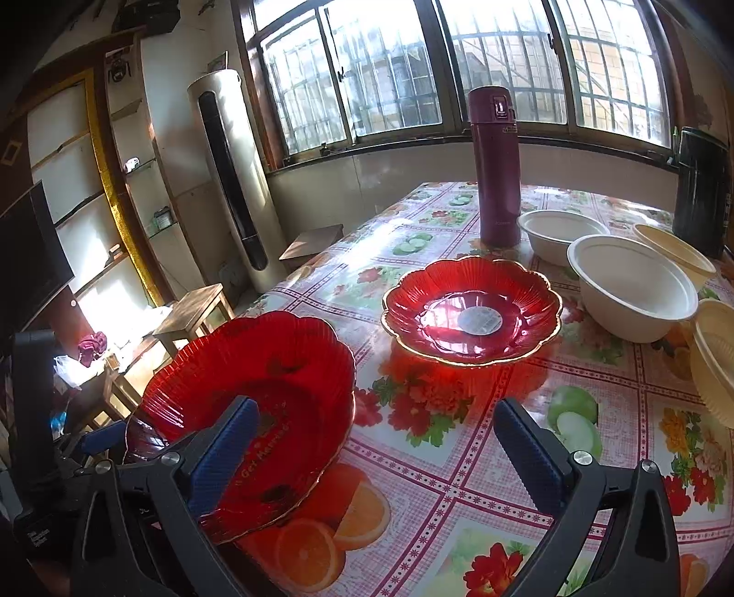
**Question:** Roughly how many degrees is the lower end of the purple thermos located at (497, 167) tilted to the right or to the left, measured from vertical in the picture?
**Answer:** right by 4 degrees

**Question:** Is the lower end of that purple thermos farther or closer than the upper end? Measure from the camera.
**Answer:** farther

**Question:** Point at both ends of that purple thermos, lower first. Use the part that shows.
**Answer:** (499, 250) and (487, 86)

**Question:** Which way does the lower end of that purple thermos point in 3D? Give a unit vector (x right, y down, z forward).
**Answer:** x=0.23, y=0.79, z=0.57

